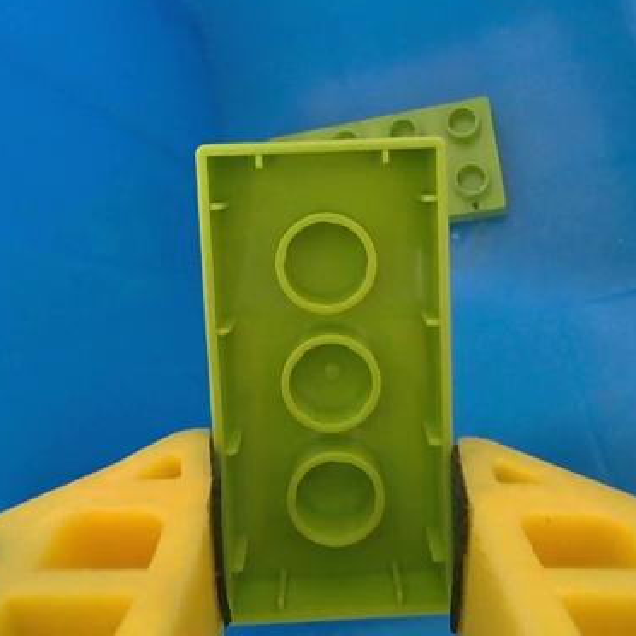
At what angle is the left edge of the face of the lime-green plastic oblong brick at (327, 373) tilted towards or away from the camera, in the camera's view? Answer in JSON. {"direction": "away", "degrees": 1}
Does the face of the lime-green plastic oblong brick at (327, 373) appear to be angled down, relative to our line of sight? Yep
